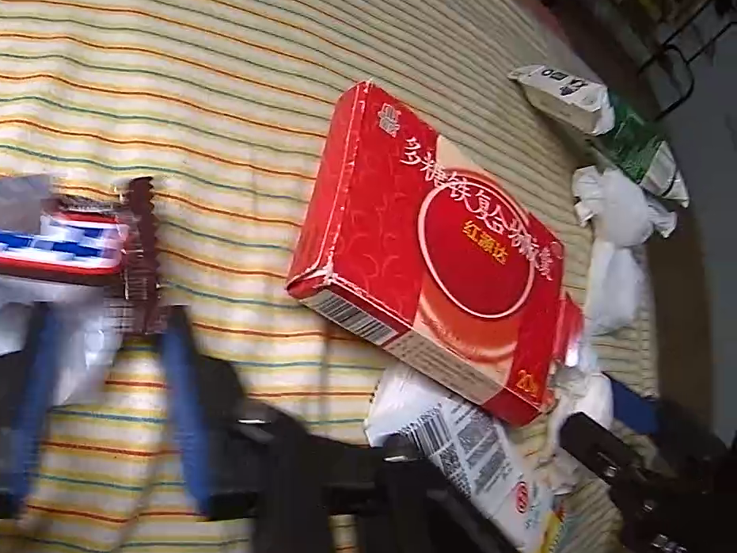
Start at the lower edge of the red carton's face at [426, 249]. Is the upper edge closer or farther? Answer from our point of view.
Farther.

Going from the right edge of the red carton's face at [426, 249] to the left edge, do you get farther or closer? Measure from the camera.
Closer.

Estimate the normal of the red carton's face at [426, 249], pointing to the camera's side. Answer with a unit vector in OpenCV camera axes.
[0.65, -0.20, -0.74]

